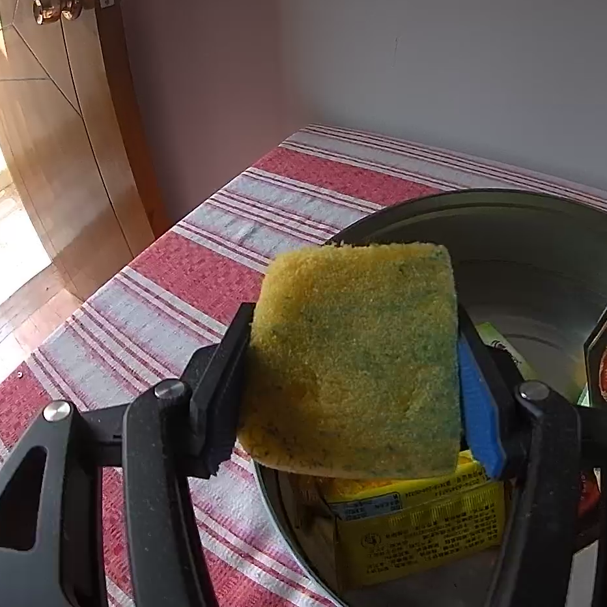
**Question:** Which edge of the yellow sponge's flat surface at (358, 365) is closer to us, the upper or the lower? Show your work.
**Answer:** Normal (right, down, forward): (-0.11, -0.41, -0.90)
Result: Lower

